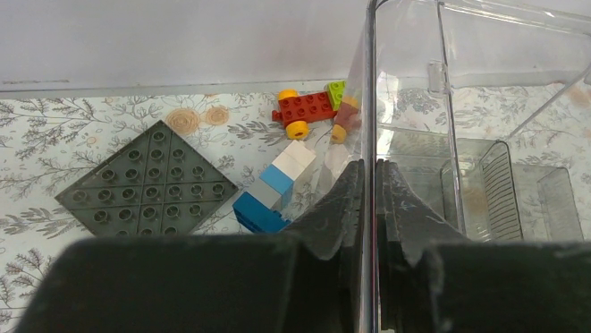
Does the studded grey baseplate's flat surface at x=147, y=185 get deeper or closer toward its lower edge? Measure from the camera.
closer
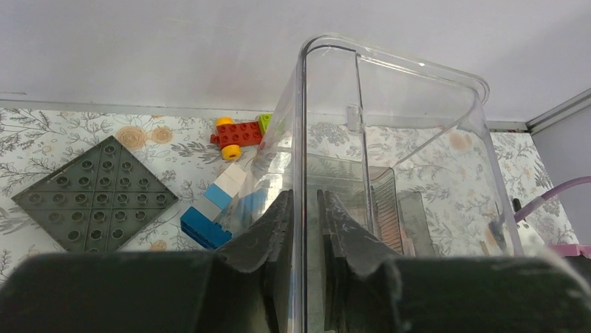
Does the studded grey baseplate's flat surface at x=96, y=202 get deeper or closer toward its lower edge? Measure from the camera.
closer
